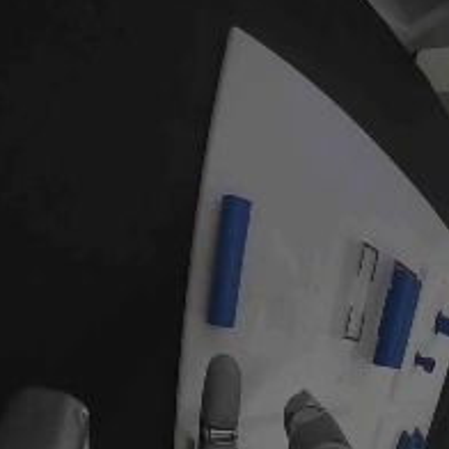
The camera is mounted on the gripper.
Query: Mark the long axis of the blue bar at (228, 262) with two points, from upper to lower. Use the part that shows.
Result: (236, 195) and (221, 327)
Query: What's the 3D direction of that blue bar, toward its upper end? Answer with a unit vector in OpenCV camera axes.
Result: (0.14, -0.98, 0.11)
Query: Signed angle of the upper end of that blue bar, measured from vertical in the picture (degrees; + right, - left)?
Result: 7
